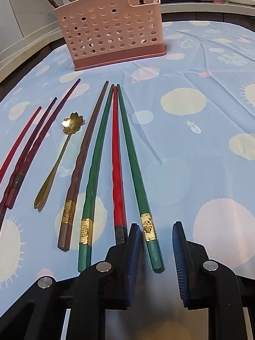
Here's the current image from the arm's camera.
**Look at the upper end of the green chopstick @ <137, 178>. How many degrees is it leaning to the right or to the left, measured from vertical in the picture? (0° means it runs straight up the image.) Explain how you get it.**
Ends: upper <118, 84>; lower <159, 272>
Result: left by 12°

